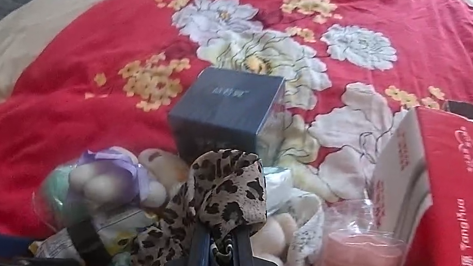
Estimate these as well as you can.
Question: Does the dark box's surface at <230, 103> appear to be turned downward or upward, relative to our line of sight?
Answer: Up.

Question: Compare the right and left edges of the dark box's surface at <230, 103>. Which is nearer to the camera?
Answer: Right.

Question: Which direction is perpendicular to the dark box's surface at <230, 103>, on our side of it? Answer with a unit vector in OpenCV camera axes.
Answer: (-0.10, -0.71, -0.69)

